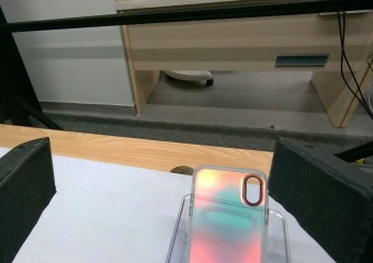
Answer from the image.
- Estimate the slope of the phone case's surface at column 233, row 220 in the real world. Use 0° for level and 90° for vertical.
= 41°
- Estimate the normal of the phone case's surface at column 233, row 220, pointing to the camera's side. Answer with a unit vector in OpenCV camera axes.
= x=-0.06, y=-0.29, z=-0.96
